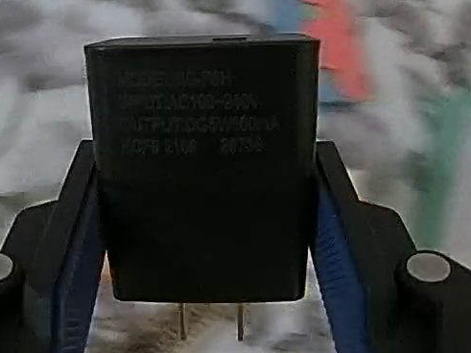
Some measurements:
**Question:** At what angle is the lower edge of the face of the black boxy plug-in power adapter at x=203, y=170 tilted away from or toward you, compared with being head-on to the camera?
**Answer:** away by 20 degrees

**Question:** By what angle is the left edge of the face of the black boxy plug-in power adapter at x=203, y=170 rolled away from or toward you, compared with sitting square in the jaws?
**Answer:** away by 1 degree

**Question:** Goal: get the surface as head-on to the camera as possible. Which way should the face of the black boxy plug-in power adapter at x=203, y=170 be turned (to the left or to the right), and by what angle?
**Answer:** 0 degrees

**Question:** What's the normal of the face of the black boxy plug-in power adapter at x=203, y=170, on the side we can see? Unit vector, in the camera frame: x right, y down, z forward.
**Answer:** x=0.05, y=0.35, z=-0.94

